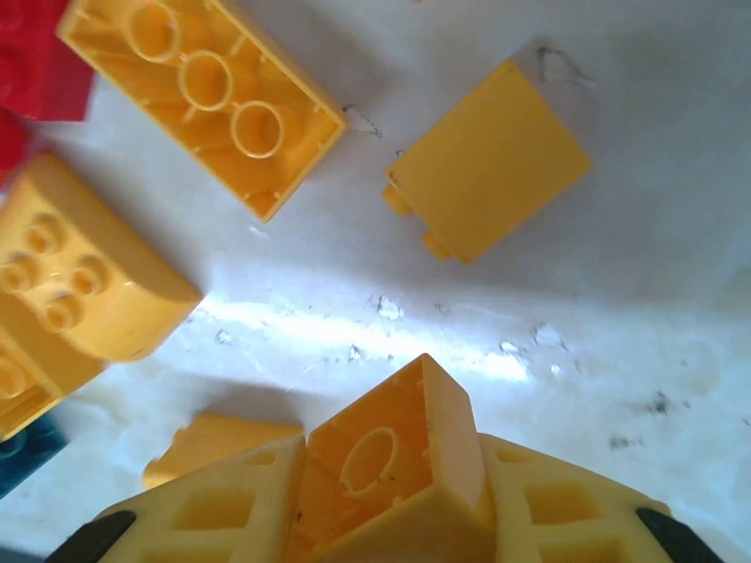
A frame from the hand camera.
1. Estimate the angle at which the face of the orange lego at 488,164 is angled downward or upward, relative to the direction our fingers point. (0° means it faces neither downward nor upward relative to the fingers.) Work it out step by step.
Normal (right, down, forward): [-0.15, 0.30, -0.94]
Fingers: [0.00, -0.43, 0.91]
Result: 7° up
